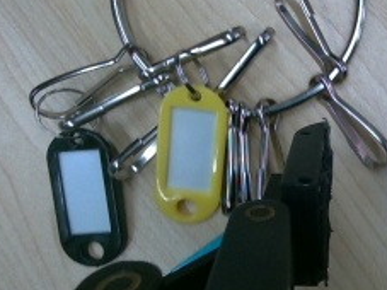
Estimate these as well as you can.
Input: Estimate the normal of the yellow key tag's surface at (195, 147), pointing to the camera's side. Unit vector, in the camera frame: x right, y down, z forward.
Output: x=-0.26, y=0.27, z=-0.92
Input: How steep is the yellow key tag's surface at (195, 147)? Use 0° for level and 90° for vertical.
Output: 14°
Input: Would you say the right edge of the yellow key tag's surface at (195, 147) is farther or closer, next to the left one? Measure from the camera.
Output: Closer
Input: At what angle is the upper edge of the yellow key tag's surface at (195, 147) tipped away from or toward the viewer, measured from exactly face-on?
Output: 17° toward
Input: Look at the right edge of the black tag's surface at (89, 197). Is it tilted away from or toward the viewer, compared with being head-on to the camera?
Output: Toward
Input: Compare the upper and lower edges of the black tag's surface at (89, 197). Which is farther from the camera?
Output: Lower
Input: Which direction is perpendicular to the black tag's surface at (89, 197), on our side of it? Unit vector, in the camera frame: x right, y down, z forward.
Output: x=-0.27, y=0.08, z=-0.96
